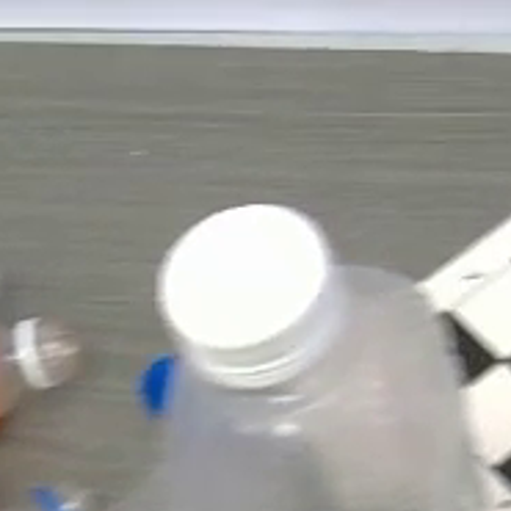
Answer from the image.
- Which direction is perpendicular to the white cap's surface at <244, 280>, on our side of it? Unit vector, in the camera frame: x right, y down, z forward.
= x=-0.26, y=-0.58, z=-0.77
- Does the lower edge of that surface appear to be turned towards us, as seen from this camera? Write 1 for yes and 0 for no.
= 1
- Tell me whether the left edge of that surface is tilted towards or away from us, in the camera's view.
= away from us
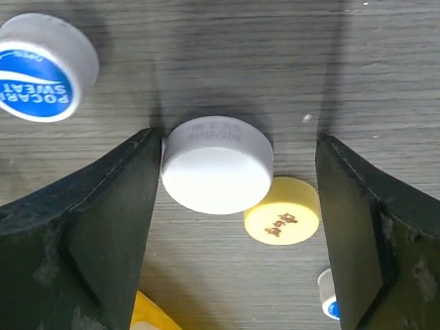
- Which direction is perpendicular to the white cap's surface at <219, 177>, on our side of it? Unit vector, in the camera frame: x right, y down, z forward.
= x=-0.09, y=0.67, z=-0.74
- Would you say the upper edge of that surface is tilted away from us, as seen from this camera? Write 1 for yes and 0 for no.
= 0
